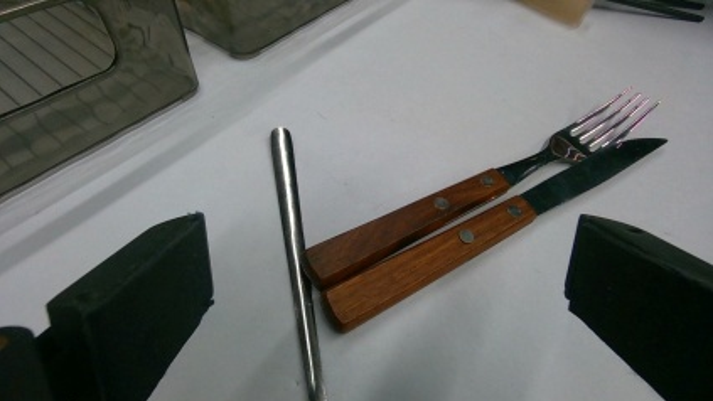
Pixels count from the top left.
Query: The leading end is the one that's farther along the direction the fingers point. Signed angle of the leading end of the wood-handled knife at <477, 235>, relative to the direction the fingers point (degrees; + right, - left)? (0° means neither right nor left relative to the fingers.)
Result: 60
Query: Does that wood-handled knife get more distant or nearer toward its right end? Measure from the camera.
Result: more distant
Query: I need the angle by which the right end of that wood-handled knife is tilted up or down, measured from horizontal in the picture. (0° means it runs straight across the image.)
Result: 29° up
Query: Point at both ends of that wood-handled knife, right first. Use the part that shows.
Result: <659, 133> and <329, 316>
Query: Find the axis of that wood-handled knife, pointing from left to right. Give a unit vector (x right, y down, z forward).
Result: x=0.84, y=-0.36, z=0.40
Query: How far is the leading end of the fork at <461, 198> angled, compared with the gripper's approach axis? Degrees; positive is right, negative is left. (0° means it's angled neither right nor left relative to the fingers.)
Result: 59
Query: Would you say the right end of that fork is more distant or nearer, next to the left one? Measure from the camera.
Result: more distant
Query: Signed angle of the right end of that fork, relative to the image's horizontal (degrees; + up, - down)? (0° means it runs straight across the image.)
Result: 27
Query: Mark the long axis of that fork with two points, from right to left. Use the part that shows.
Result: <657, 100> and <308, 274>
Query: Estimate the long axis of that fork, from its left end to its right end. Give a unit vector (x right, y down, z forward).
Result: x=0.83, y=-0.36, z=0.42
